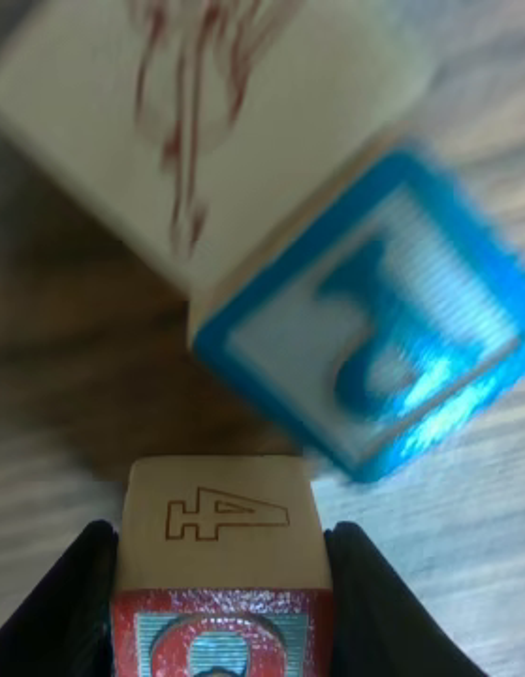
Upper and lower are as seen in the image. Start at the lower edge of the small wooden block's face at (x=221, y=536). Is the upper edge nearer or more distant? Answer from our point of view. more distant
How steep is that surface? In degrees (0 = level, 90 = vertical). 90 degrees
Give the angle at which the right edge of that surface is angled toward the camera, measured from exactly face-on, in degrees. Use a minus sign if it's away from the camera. 0
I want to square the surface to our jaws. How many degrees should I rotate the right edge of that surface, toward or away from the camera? turn it 1 degree away from the camera
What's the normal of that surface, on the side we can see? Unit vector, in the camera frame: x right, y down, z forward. [0.03, -0.91, -0.41]
